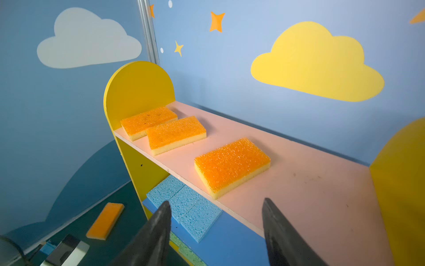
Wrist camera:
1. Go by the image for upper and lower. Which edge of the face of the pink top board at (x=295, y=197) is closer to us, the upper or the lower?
Lower.
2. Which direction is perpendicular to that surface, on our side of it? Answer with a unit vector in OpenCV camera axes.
[-0.01, -0.82, -0.57]
